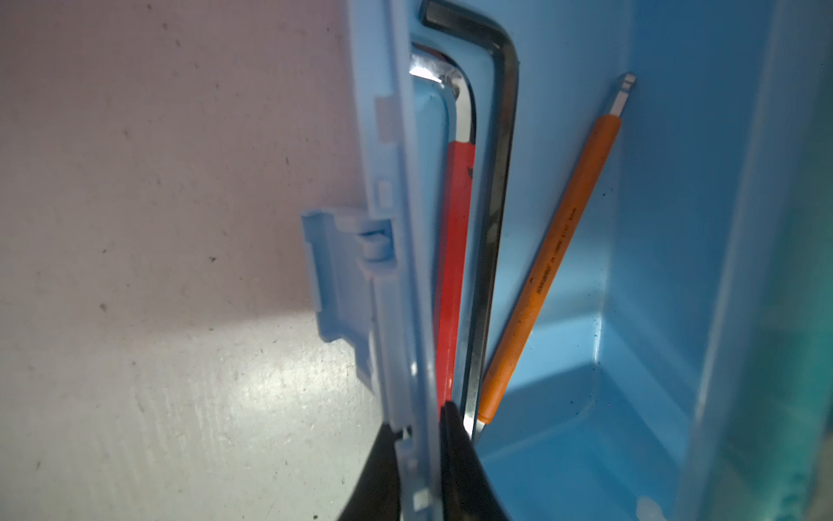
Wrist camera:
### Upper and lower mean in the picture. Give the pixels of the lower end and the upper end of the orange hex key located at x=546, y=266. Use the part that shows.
x=474, y=431 and x=629, y=73

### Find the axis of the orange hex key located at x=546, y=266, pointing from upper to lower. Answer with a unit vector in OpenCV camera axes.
[-0.37, 0.92, 0.15]

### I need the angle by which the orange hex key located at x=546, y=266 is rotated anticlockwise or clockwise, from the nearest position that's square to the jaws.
23° clockwise.

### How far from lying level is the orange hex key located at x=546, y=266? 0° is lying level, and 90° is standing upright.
2°.

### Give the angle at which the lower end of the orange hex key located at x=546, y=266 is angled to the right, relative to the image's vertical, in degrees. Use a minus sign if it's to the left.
-23

